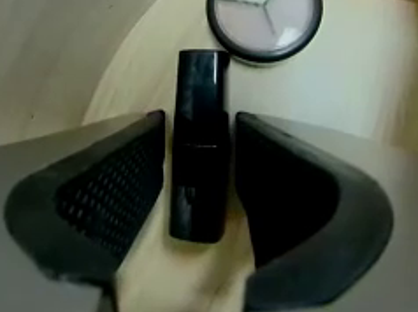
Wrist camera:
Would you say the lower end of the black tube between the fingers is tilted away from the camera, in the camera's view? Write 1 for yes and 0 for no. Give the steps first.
Ends: lower [199, 244]; upper [203, 49]
Axis, upper to lower (right, down, forward): (-0.02, 0.97, 0.25)
Result: 1
